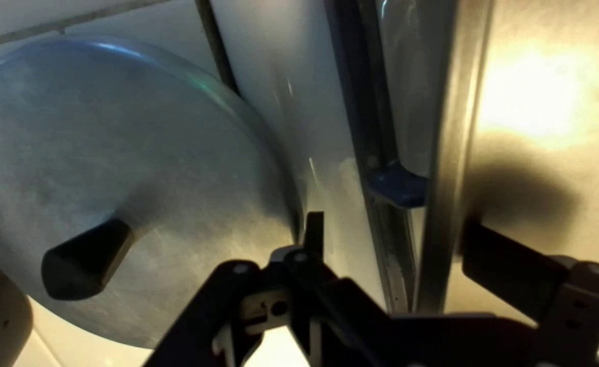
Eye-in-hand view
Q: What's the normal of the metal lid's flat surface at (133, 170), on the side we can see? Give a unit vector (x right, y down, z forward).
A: x=-0.15, y=0.43, z=-0.89
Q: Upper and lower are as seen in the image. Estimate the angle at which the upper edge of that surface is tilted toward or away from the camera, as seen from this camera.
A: Toward the camera by 27 degrees.
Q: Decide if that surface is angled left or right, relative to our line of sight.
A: Left.
